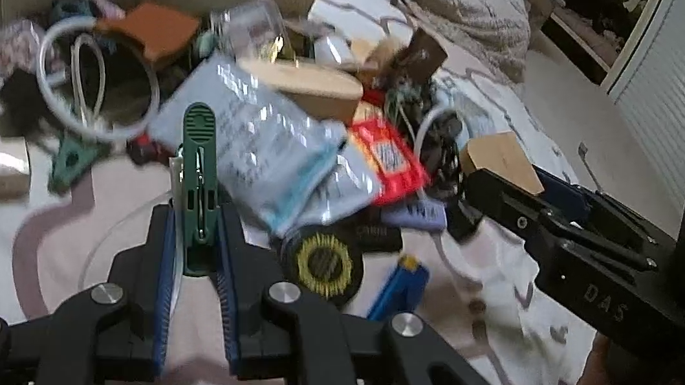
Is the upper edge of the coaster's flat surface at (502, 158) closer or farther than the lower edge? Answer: Farther
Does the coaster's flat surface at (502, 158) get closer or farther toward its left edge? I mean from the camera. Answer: Closer
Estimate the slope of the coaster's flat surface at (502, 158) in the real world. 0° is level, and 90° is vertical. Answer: 8°
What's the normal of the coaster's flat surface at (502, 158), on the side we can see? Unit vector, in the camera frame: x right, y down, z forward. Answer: [0.44, -0.51, -0.73]
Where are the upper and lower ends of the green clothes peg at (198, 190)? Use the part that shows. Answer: (196, 102) and (200, 277)
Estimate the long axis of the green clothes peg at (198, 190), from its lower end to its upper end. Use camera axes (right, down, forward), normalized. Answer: [-0.16, -0.95, 0.27]
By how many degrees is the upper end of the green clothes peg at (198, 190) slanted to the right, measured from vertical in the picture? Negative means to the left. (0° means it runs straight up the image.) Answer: -1
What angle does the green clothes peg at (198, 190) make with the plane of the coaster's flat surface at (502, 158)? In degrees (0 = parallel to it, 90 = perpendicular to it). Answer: 13°
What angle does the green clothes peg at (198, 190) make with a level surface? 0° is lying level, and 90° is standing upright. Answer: 18°
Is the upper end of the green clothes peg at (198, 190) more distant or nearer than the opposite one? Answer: More distant
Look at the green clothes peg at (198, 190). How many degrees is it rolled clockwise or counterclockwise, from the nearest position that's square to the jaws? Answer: CCW by 1°
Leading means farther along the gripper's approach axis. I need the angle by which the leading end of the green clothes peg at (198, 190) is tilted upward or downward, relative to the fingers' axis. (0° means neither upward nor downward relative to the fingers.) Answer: Up by 46°
